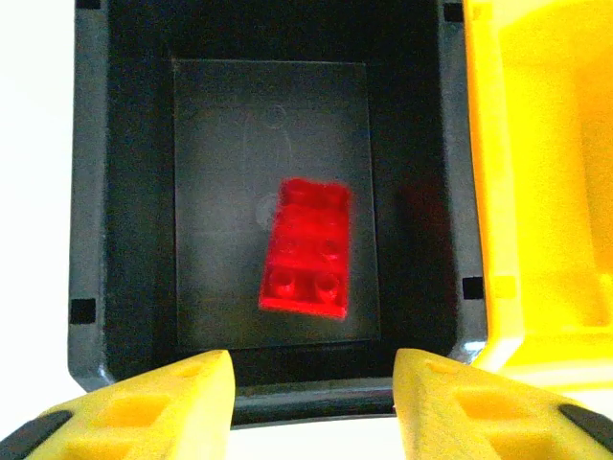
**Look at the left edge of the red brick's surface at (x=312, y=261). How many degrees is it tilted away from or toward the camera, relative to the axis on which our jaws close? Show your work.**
Normal (right, down, forward): (0.03, -0.20, -0.98)
Line between the fingertips: (1.00, -0.02, -0.02)
Result: 3° toward

